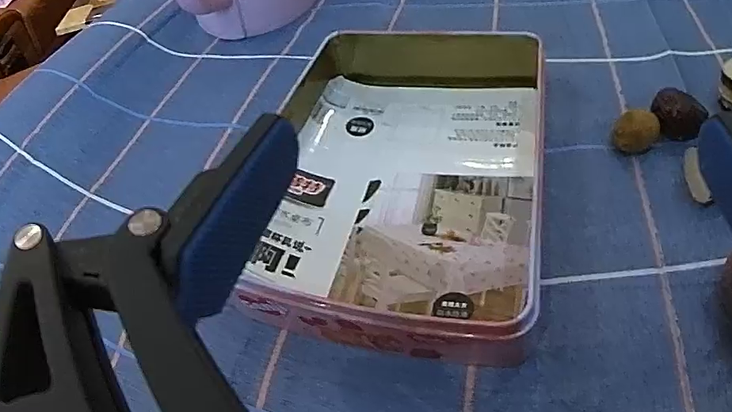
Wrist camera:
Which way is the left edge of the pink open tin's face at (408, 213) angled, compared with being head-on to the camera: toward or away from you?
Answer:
Away.
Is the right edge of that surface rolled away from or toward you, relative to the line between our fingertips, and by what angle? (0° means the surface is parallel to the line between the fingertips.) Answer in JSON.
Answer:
{"direction": "toward", "degrees": 3}
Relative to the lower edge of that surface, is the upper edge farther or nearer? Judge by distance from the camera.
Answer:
Farther.
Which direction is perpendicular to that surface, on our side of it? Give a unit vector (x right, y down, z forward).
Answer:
[-0.20, -0.61, -0.77]
